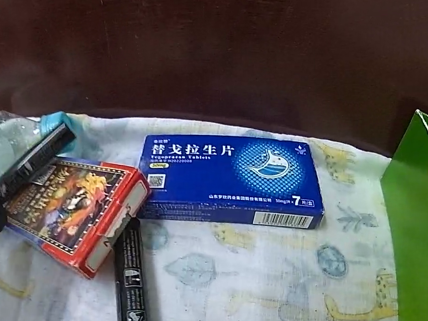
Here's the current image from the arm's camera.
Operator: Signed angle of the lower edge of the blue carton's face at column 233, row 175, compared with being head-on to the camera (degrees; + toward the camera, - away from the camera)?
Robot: 40
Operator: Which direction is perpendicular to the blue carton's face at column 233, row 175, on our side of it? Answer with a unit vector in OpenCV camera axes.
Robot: (0.00, -0.67, -0.74)
